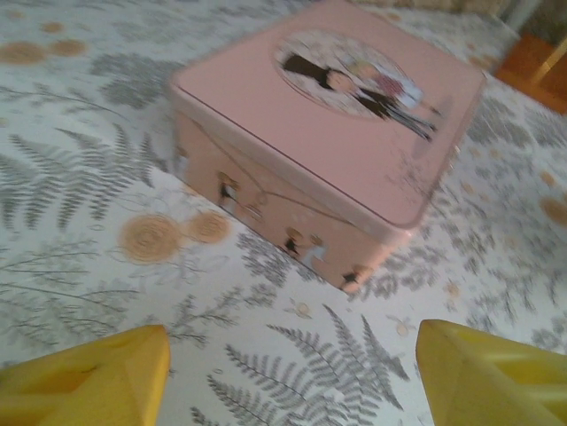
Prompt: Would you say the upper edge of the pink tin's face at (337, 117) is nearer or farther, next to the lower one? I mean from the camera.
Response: Farther.

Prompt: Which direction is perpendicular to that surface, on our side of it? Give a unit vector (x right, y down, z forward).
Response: x=0.23, y=-0.58, z=-0.78

